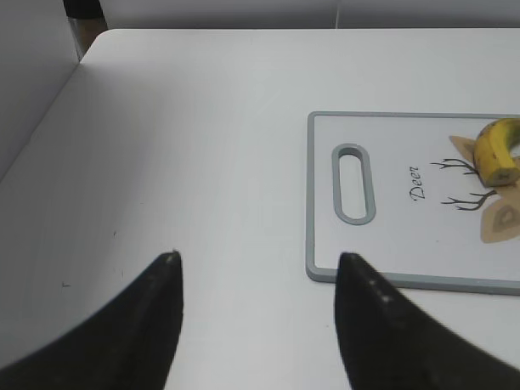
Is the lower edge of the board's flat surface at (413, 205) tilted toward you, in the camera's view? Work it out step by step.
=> Normal (right, down, forward): [-0.06, -0.63, -0.78]
Result: Yes.
